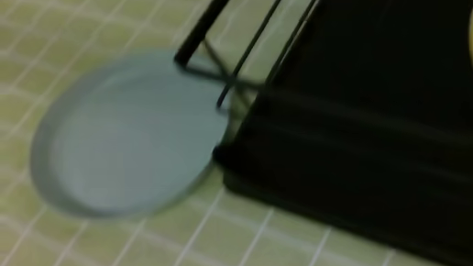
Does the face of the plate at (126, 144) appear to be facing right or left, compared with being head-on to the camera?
Left

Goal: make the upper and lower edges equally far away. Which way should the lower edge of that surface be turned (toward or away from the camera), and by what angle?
Turn it 37° away from the camera

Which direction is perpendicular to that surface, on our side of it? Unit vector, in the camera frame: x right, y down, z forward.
(-0.27, -0.56, -0.78)

